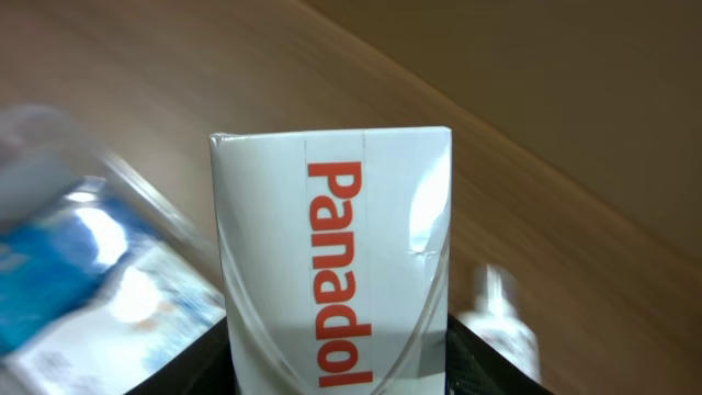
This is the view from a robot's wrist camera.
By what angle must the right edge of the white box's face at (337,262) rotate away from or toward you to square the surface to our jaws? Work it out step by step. Normal (right, down, forward): x=0.17, y=0.09, z=-0.98
Line between the fingertips: x=1.00, y=0.01, z=0.00
Result: turn it toward me by 10°
